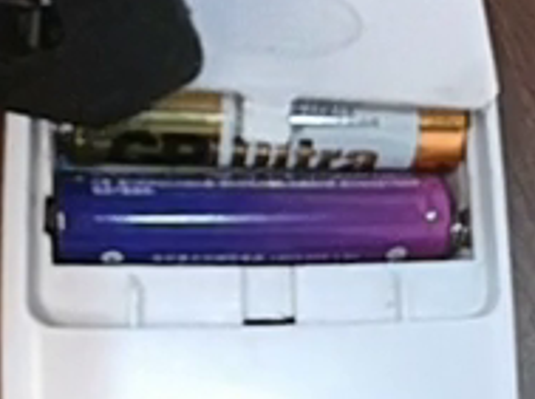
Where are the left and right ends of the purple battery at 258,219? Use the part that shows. 52,217 and 465,217
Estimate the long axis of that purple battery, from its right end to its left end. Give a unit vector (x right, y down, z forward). (-0.98, 0.00, -0.20)
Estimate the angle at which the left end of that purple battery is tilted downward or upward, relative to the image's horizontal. 0°.
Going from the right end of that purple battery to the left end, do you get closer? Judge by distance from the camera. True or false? True.
